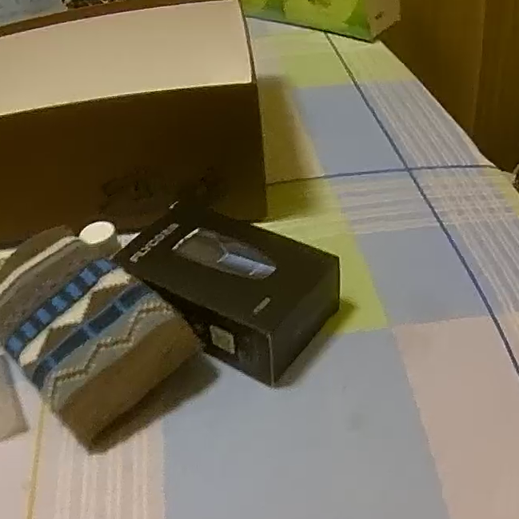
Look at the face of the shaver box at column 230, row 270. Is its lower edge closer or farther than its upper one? Closer
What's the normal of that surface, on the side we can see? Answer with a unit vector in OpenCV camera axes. (-0.06, -0.77, -0.64)
